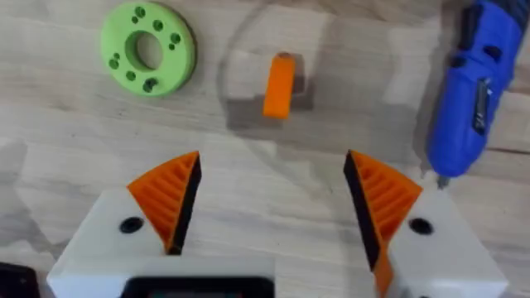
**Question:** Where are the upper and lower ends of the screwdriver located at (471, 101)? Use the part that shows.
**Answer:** (502, 0) and (444, 188)

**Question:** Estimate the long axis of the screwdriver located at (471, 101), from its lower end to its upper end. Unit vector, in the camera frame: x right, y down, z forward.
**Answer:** [0.11, -0.95, -0.30]

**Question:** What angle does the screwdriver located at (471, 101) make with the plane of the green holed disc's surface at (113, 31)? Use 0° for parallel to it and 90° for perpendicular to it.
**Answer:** 4 degrees.

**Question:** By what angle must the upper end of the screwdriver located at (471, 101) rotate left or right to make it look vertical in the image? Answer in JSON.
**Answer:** {"turn": "left", "degrees": 17}

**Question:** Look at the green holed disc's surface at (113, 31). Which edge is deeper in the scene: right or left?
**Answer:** The left edge.

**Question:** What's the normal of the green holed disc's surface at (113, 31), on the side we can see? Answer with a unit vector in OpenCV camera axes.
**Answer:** [-0.09, 0.35, -0.93]

